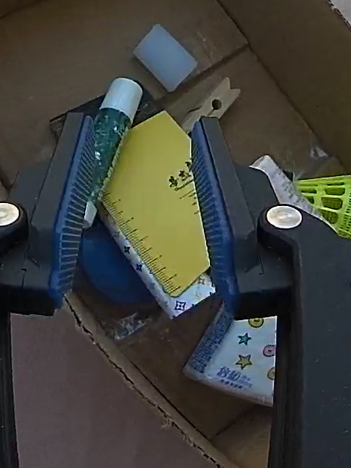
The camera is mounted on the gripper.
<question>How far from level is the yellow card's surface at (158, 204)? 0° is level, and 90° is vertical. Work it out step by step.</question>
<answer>Normal (right, down, forward): x=0.29, y=-0.17, z=-0.94
Up: x=0.31, y=-0.05, z=-0.95
Result: 7°</answer>
